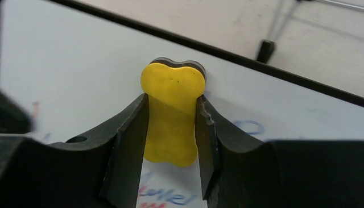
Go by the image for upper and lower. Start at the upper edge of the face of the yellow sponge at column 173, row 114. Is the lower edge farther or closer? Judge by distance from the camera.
Farther.
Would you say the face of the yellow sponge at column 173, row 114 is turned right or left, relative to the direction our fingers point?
Left.
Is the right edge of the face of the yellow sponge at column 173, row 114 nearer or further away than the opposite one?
Nearer.
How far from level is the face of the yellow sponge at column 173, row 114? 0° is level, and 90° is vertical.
43 degrees.
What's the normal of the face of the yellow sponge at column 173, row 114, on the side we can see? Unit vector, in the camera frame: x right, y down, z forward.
[-0.12, 0.41, -0.91]
